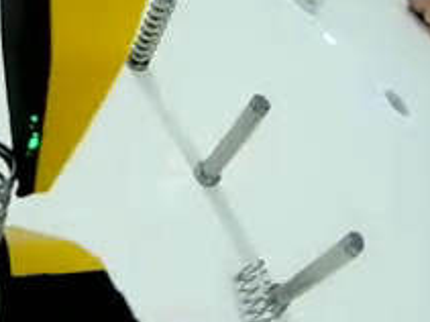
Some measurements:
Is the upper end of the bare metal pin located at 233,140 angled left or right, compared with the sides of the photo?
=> Right
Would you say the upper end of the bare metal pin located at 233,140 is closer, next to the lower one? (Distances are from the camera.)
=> Yes
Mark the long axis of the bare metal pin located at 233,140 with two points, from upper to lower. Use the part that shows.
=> 264,97 and 200,182
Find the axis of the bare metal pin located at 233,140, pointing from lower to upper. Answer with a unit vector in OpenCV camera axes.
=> (0.49, -0.60, -0.62)
